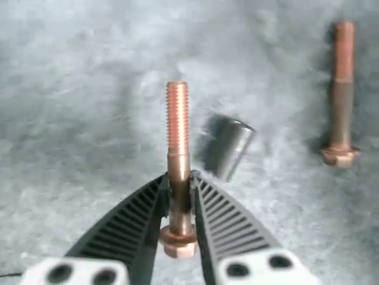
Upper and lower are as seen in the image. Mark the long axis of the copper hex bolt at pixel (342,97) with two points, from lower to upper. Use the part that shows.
(338,167) and (345,21)
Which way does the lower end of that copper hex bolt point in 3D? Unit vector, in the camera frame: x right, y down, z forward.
x=0.09, y=0.97, z=0.24
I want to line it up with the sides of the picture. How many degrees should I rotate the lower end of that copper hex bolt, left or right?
Turn it right by 3°.
